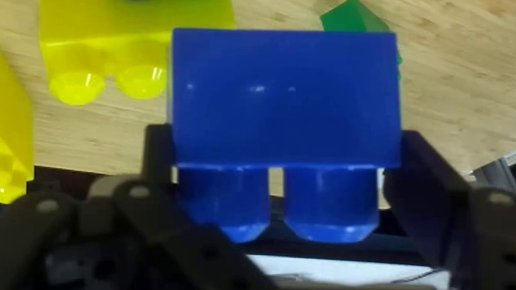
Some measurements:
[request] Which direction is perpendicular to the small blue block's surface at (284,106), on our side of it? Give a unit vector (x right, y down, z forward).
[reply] [0.25, -0.02, -0.97]
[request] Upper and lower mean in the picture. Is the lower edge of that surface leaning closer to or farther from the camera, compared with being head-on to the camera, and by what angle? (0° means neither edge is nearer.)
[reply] closer to the camera by 5 degrees
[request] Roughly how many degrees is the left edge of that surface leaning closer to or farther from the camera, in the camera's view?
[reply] closer to the camera by 17 degrees
